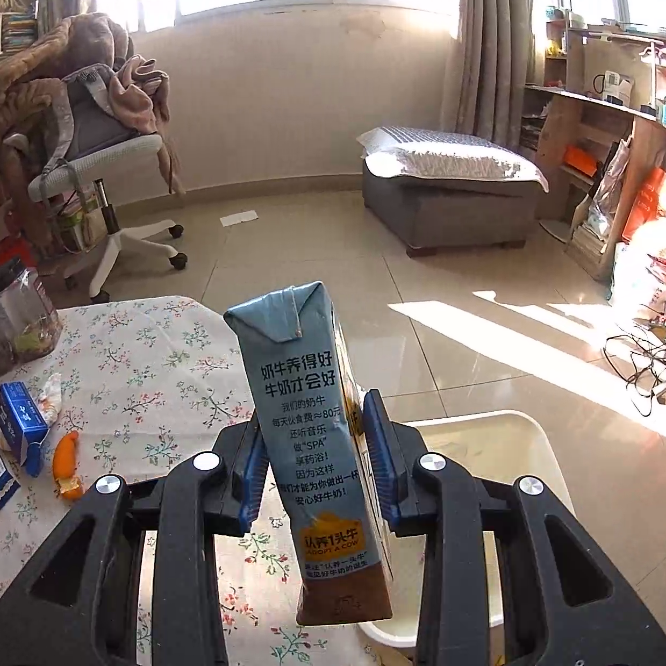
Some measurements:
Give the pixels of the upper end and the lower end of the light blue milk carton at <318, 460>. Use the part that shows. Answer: <280, 288> and <361, 626>
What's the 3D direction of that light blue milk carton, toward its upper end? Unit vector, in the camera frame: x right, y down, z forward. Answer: [-0.22, -0.97, 0.10]
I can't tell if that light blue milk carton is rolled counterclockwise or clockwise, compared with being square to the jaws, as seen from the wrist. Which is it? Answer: CCW
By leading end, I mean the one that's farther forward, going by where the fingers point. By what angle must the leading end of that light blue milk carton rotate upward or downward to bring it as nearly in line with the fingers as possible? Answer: turn it down by 66 deg
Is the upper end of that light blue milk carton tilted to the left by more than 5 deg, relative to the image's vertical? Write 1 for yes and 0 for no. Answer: 1
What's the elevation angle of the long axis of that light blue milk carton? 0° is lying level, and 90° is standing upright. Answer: 41 deg
